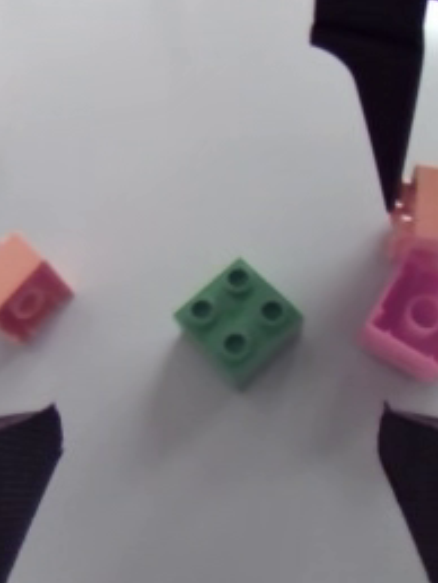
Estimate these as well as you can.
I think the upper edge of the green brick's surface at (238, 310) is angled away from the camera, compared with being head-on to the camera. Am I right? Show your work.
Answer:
Normal (right, down, forward): x=-0.09, y=-0.41, z=-0.91
Result: Yes.
